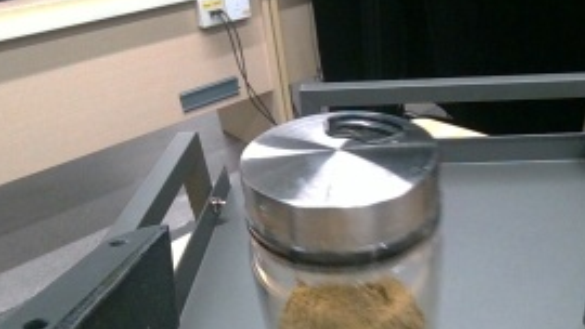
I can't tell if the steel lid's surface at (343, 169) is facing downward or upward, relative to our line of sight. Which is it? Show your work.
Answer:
Normal (right, down, forward): (-0.13, -0.87, -0.48)
Result: upward
